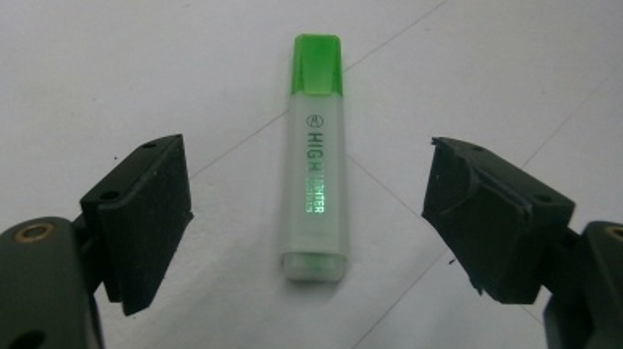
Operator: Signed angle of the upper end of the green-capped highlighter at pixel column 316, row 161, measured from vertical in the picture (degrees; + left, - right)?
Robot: -1
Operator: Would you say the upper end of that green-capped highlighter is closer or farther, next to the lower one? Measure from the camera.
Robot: Farther.
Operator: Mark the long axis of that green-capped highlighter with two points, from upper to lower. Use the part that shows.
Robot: column 317, row 35 and column 314, row 280
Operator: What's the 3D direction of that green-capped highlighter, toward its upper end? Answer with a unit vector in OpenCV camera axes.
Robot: [0.01, -0.87, 0.49]
